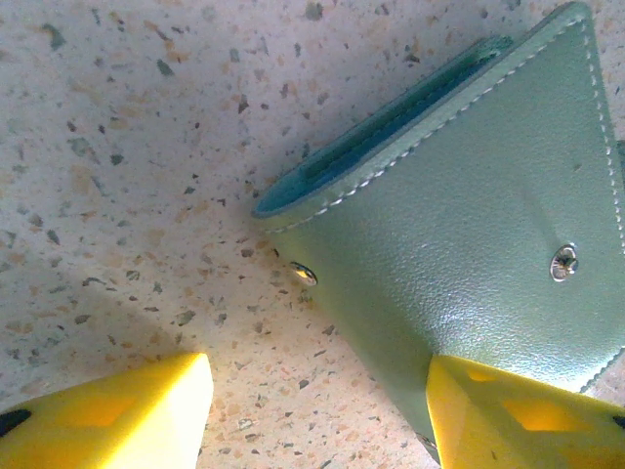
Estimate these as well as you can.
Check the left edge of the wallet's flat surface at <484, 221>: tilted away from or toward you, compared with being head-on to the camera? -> toward me
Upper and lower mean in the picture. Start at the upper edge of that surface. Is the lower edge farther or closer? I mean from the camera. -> farther
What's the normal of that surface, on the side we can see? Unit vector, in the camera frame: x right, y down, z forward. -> [0.32, 0.30, -0.90]
